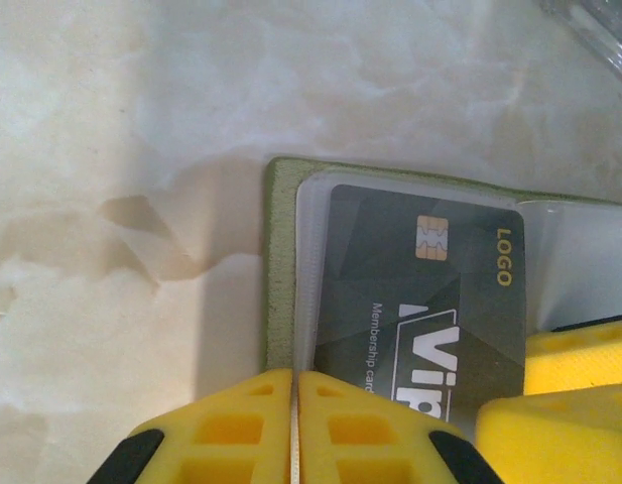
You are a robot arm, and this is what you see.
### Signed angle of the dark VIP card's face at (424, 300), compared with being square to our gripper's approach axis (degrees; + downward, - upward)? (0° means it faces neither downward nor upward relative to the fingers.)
-32

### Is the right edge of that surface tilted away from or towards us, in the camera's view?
away

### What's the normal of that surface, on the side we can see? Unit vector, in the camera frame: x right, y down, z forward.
[0.20, -0.11, -0.97]

